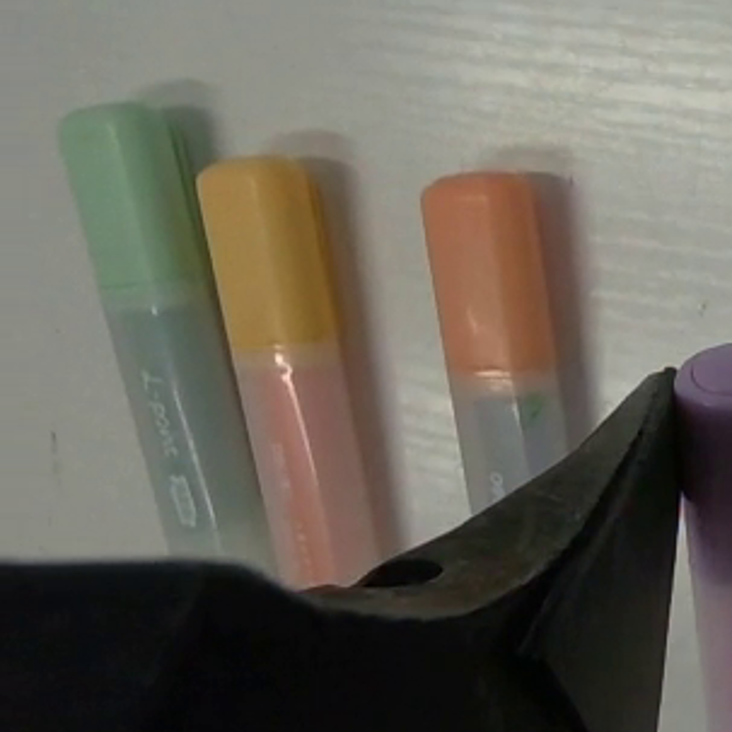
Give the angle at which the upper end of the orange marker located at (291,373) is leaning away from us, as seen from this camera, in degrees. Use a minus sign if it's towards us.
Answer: -14
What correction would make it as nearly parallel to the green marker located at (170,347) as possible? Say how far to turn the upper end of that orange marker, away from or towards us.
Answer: Turn it away from us by 2 degrees
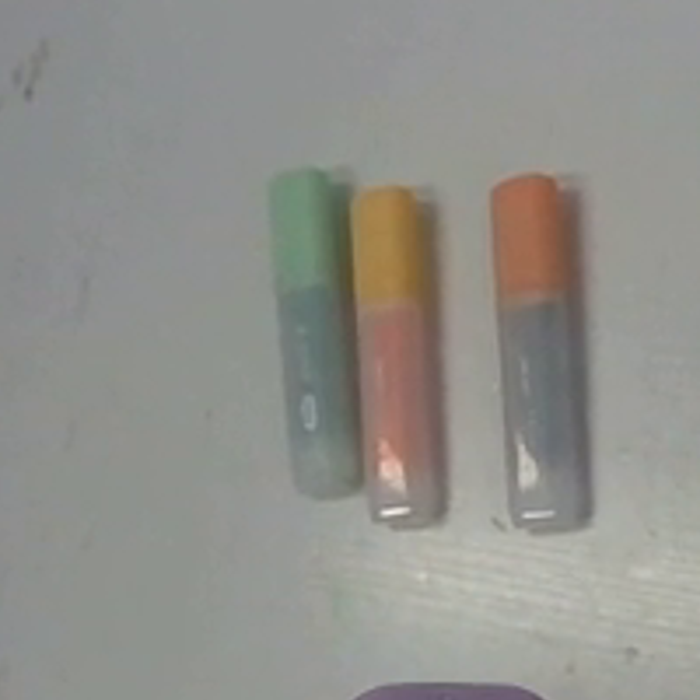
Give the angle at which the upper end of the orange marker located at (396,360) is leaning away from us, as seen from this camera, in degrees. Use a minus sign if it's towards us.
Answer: 14
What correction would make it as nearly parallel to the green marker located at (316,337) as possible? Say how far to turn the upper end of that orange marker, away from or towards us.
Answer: Turn it away from us by 2 degrees
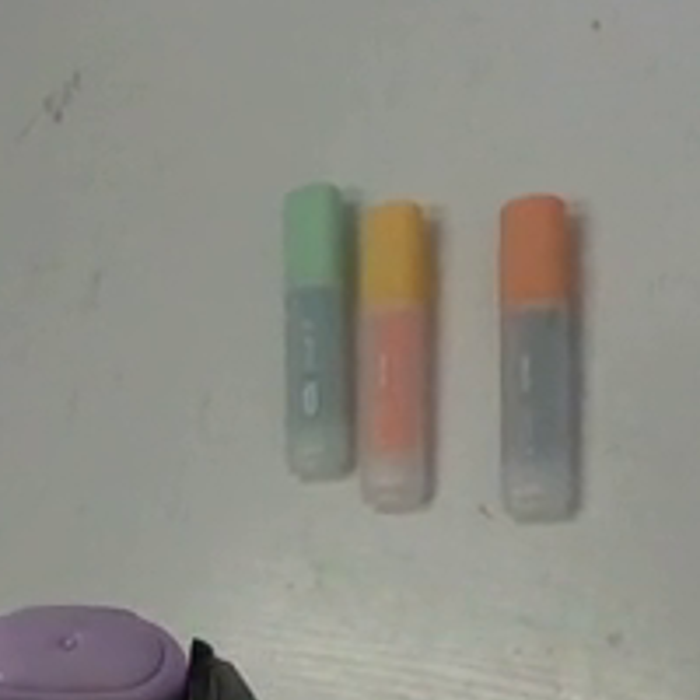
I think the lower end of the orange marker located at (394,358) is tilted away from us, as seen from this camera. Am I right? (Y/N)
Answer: N
